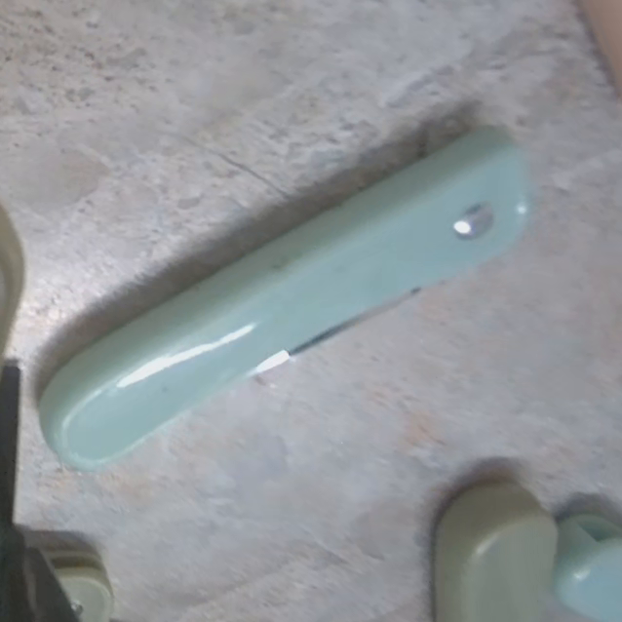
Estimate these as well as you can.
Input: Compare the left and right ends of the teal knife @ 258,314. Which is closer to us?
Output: Left
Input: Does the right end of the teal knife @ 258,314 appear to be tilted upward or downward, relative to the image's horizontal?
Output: Up
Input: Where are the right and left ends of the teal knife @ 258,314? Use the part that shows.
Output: 535,167 and 42,430
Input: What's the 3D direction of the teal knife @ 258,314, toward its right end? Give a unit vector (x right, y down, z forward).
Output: (0.84, -0.50, 0.21)
